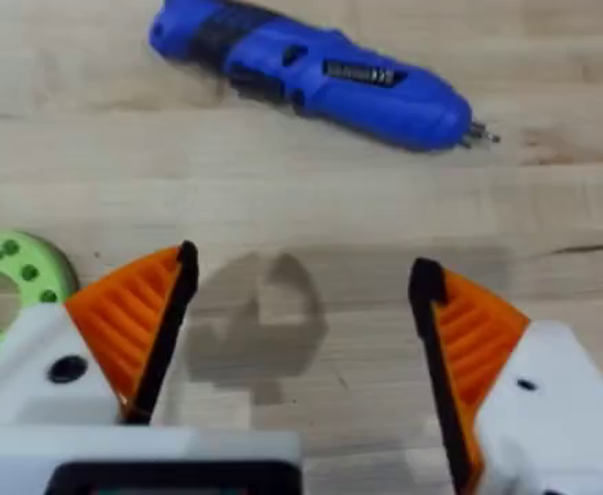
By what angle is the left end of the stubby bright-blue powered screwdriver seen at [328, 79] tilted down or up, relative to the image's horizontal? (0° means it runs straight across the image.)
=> 19° up
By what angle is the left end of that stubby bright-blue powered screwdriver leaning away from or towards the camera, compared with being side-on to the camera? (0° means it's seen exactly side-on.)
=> 4° away
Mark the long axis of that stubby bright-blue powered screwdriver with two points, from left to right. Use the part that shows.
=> [153, 18] and [499, 139]
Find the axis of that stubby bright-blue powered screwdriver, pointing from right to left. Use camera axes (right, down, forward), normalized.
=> (-0.94, -0.34, 0.00)
